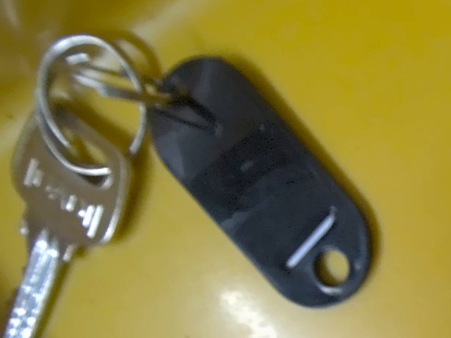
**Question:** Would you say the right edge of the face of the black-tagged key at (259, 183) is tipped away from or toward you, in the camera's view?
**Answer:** toward me

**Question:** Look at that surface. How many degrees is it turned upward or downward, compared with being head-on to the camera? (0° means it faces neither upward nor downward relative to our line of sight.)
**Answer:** 6° upward

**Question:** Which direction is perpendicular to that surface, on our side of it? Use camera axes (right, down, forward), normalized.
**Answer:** (-0.54, -0.11, -0.83)

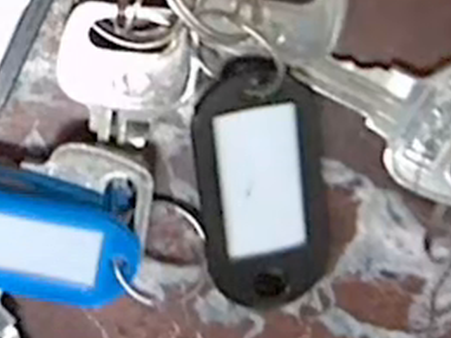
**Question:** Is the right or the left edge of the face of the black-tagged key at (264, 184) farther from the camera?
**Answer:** the right edge

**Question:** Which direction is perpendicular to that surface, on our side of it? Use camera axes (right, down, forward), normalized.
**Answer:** (0.25, 0.57, -0.78)

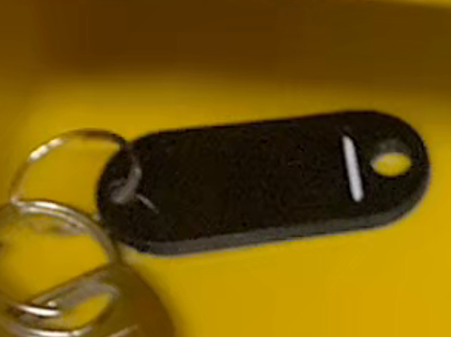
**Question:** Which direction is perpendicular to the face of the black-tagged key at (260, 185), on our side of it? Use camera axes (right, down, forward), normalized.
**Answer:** (-0.14, -0.60, -0.79)

